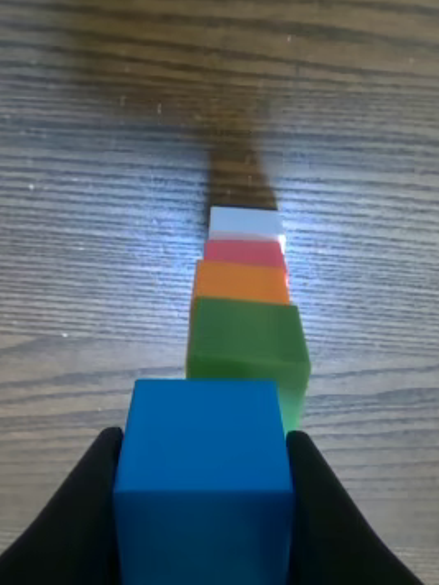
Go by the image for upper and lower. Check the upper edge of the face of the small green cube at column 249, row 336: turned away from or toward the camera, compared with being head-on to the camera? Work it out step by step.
Normal (right, down, forward): (0.06, -0.81, -0.58)
Result: away

